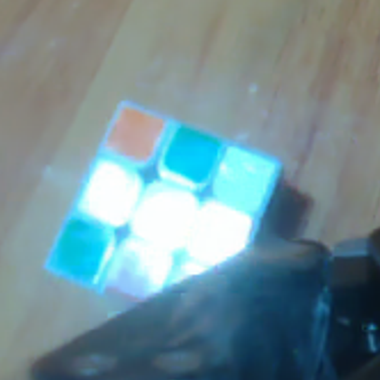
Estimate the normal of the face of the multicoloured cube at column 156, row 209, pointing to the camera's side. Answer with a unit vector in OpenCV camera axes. (-0.10, -0.10, -0.99)
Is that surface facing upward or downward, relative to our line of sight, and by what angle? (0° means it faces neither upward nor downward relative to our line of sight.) 5° up.
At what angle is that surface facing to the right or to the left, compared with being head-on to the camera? 7° left.
